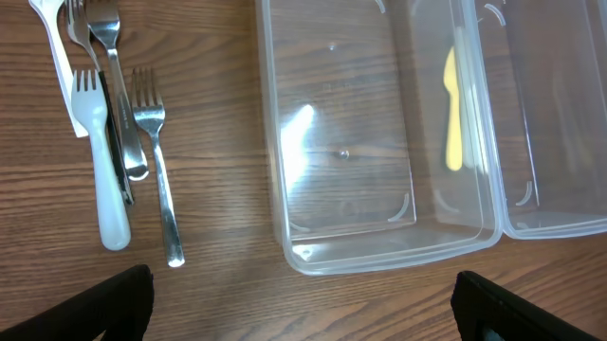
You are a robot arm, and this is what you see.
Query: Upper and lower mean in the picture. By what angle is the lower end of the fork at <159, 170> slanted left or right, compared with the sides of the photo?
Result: 11 degrees right
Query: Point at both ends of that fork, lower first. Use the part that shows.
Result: <178, 266> and <141, 68>
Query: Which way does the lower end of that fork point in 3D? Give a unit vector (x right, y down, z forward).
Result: [0.20, 0.98, -0.04]
